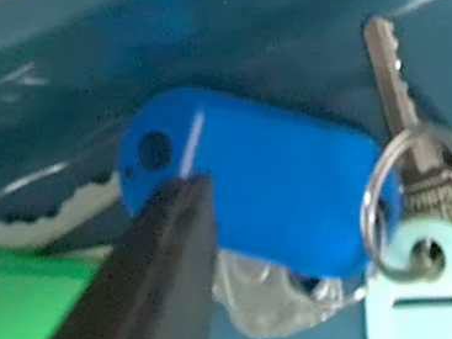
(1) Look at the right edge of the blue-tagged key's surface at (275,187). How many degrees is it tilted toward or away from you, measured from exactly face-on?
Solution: 4° toward
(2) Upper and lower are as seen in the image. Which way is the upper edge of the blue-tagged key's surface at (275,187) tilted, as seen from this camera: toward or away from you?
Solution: toward
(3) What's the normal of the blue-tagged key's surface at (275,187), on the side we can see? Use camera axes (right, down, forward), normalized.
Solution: (-0.12, 0.14, -0.98)
